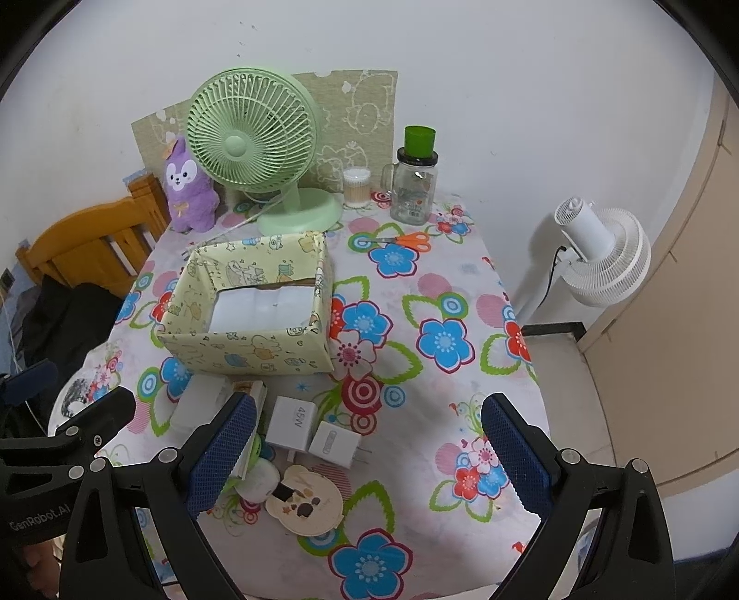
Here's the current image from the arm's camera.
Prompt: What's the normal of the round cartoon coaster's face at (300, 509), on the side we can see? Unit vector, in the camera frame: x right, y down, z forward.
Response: x=0.02, y=-0.65, z=-0.76

